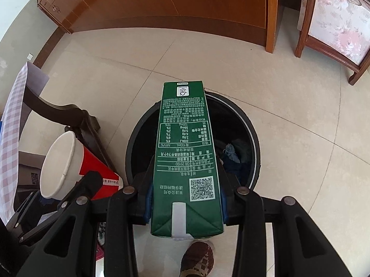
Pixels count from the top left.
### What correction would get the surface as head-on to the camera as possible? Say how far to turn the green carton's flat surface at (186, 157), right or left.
turn it right by 6°

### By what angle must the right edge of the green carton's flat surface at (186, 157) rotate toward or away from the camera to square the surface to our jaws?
turn it away from the camera by 6°

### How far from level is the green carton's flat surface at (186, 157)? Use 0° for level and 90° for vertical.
24°

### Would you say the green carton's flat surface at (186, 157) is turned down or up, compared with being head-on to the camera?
up

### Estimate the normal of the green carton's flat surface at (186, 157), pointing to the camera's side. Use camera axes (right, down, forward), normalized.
[-0.10, -0.55, -0.83]

